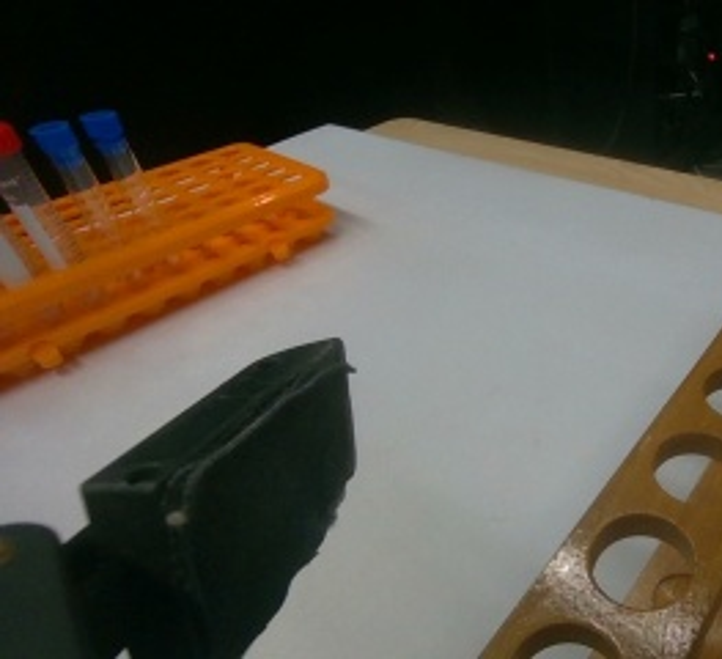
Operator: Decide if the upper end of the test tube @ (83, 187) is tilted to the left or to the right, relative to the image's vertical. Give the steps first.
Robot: Ends: upper (47, 123); lower (116, 245)
Result: left
